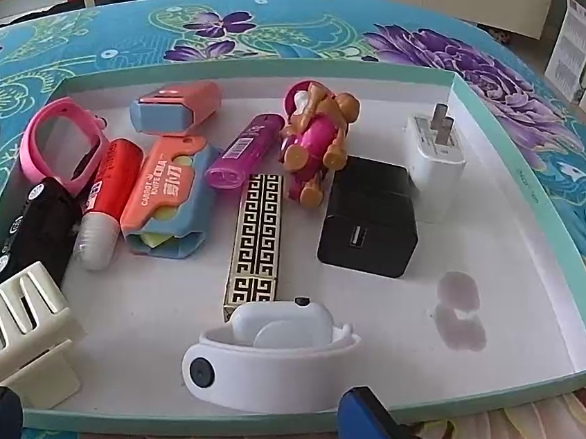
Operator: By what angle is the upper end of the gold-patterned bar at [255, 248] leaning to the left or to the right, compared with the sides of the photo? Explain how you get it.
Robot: Ends: upper [266, 173]; lower [242, 323]
Result: 9 degrees right
